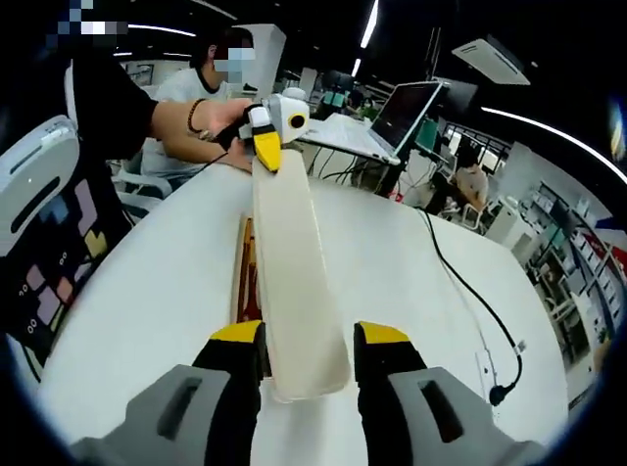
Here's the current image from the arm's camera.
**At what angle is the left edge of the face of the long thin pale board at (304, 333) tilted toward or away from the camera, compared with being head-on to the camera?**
6° toward the camera

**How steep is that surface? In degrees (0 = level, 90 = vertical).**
22°

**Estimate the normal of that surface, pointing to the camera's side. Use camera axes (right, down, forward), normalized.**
(0.14, -0.50, -0.86)

